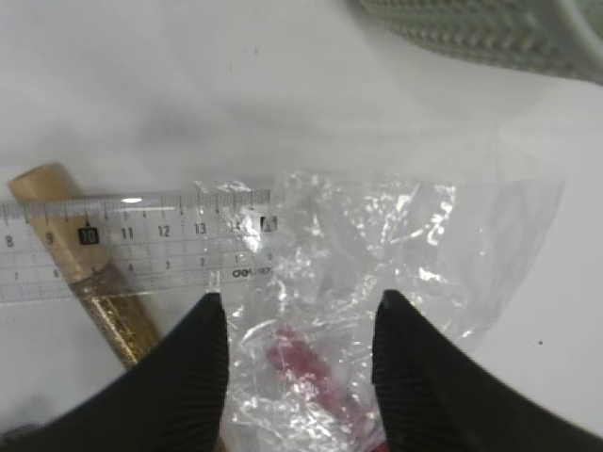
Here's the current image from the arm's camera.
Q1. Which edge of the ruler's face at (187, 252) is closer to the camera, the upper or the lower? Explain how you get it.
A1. Normal (right, down, forward): x=0.09, y=0.34, z=-0.94
Result: The upper edge.

